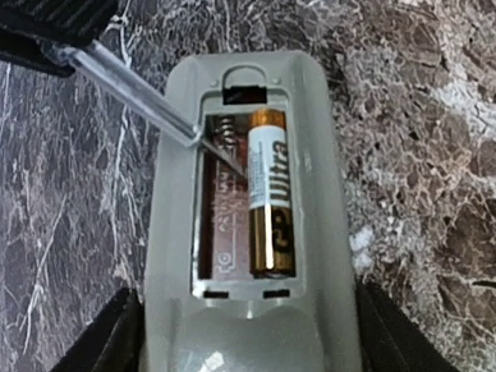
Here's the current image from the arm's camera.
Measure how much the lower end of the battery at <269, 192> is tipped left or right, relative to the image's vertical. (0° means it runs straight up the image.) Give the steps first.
Ends: lower <272, 277>; upper <266, 107>
Result: 2° right.

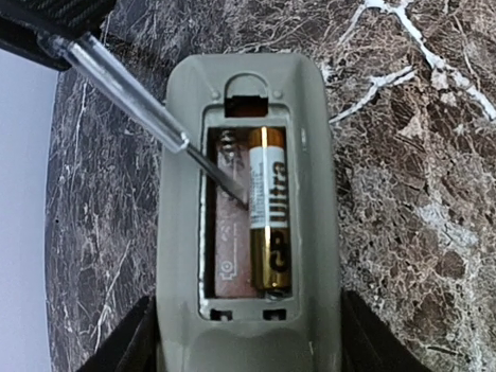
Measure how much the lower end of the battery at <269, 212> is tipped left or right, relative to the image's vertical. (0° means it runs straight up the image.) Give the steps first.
Ends: lower <273, 296>; upper <264, 127>
Result: 3° right.

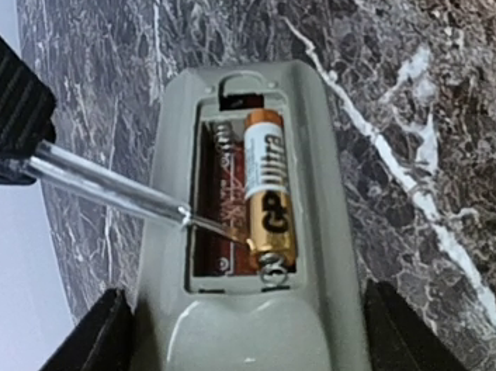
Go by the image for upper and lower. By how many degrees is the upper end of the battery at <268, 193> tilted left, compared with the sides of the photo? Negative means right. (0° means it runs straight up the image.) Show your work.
Ends: upper <263, 109>; lower <273, 278>
Result: 3

